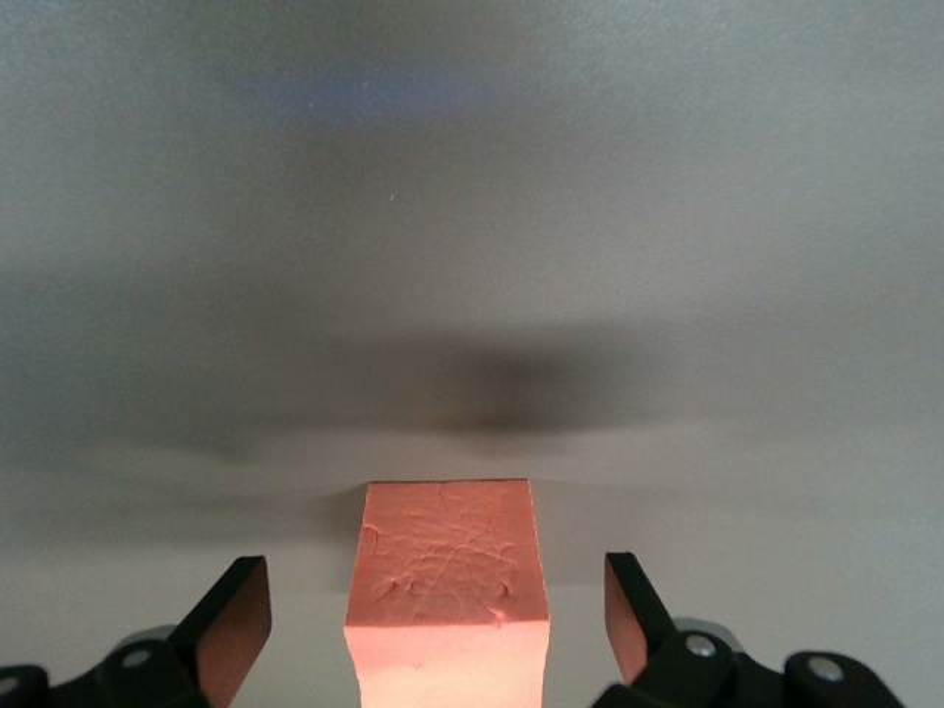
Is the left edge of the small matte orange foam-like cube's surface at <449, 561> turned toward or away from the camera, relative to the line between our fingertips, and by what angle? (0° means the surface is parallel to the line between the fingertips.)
1 degree away from the camera
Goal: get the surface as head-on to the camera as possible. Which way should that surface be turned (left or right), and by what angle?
turn it 4 degrees right
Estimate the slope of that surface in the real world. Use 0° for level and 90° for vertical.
89 degrees
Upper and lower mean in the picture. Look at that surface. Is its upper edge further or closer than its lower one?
further
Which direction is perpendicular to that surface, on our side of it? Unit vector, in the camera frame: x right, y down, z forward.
[-0.03, -0.83, -0.55]
